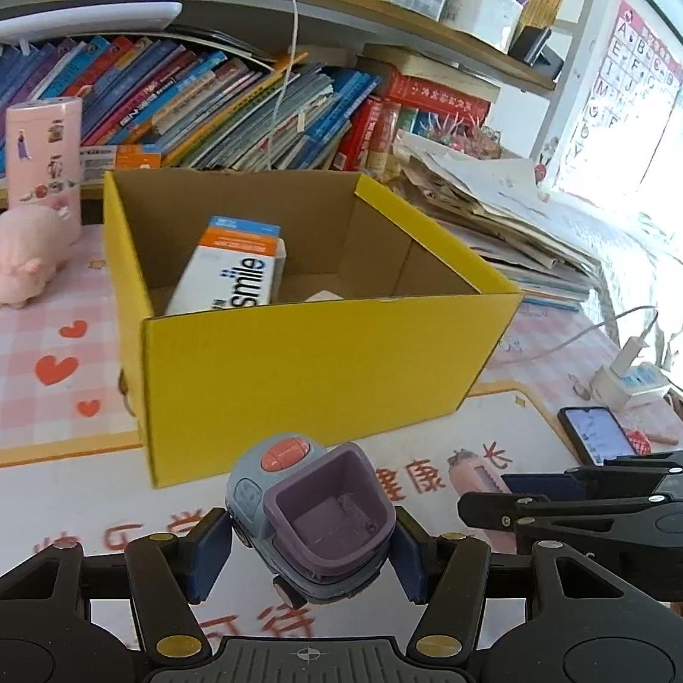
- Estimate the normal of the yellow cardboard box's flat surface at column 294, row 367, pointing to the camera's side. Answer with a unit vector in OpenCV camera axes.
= [0.47, 0.62, -0.62]
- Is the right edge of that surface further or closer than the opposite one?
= Further
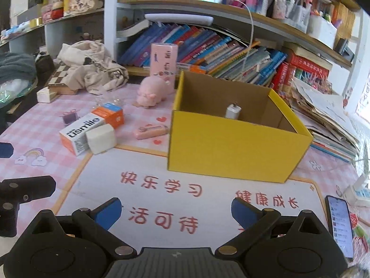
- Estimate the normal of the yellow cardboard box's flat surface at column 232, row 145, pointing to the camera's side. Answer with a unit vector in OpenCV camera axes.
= [-0.04, 0.61, -0.79]
